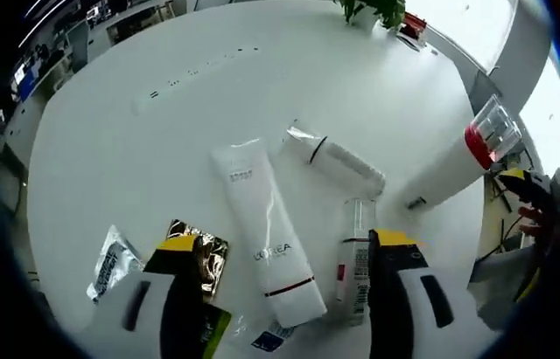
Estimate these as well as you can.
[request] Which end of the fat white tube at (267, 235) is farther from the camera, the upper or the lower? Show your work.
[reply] Ends: upper (236, 143); lower (307, 321)
Axis, lower to upper (right, down, forward): (-0.36, -0.76, 0.54)
Result: Upper.
